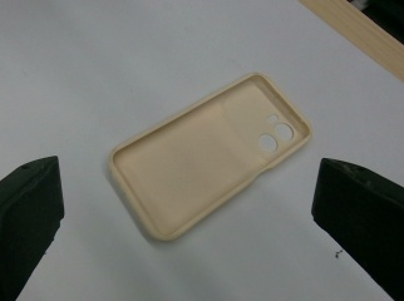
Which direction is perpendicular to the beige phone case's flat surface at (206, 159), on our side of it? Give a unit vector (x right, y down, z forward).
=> (0.26, -0.37, -0.89)
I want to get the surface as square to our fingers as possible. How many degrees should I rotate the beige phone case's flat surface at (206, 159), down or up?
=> turn it 40 deg down
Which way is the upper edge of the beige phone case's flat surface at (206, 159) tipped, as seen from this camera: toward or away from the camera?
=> away from the camera
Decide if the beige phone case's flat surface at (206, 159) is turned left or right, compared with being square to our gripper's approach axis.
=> right
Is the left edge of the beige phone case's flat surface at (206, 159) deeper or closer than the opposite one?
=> closer
